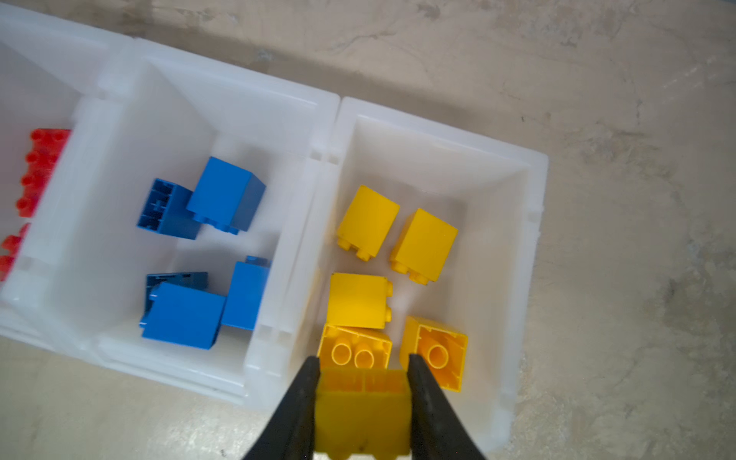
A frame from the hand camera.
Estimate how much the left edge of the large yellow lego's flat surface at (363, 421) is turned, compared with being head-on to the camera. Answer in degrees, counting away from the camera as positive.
1

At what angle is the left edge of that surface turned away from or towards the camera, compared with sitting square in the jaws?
2 deg away from the camera.

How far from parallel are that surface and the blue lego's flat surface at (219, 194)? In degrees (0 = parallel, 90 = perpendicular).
5 deg.

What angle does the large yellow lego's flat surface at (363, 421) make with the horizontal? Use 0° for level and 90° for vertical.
4 deg.

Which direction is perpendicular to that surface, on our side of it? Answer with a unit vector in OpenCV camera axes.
[0.00, -0.12, -0.99]

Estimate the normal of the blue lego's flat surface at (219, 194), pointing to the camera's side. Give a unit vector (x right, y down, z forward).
[0.08, -0.14, -0.99]

